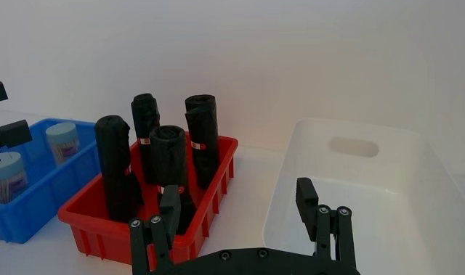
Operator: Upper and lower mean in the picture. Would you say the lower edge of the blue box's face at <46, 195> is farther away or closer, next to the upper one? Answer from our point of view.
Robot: farther away
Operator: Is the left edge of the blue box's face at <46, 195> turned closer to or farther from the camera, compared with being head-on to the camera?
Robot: closer
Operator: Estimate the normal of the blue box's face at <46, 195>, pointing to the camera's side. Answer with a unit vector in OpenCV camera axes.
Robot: (0.97, 0.18, -0.18)
